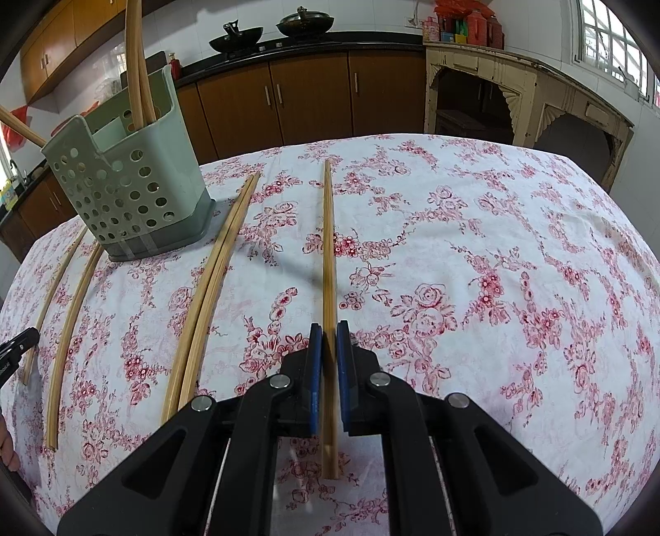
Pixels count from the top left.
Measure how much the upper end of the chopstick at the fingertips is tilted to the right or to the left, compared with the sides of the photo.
0 degrees
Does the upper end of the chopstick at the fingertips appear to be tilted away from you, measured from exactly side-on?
yep
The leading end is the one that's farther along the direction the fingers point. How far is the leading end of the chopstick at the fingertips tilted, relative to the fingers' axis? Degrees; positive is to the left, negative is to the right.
1
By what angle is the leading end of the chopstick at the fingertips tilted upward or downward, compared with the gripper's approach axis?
up by 35 degrees
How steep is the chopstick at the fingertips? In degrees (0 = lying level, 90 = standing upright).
0 degrees
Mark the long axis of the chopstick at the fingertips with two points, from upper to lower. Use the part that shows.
328,159 and 330,479
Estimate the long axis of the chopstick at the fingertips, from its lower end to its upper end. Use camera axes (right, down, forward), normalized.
[-0.01, -0.76, 0.65]
